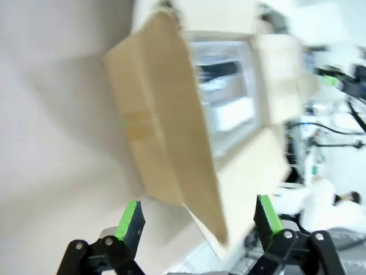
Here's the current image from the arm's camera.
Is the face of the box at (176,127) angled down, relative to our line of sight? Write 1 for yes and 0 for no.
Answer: 1
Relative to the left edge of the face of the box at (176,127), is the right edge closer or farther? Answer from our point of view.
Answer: Closer.
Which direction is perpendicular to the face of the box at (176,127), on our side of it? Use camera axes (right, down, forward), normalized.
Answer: x=-0.71, y=0.36, z=-0.60
